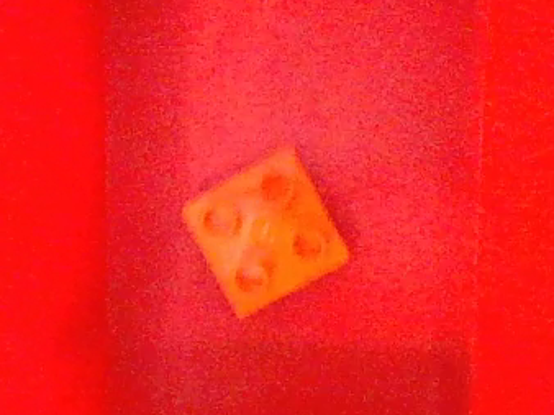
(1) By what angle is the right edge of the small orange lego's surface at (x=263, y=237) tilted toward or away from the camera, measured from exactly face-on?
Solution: toward the camera by 2 deg
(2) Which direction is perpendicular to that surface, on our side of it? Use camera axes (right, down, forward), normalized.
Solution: [-0.02, -0.01, -1.00]
